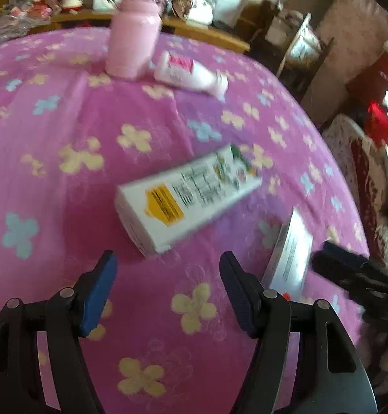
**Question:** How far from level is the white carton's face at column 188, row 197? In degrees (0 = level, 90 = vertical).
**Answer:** 4°

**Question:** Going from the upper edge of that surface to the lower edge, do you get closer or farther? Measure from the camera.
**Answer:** Closer

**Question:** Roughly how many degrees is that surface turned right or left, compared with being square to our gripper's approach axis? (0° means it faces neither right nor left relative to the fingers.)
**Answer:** 18° right

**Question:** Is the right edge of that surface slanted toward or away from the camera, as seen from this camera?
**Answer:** Away

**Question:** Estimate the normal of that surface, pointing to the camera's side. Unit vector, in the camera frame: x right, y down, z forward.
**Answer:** (0.39, -0.36, -0.85)

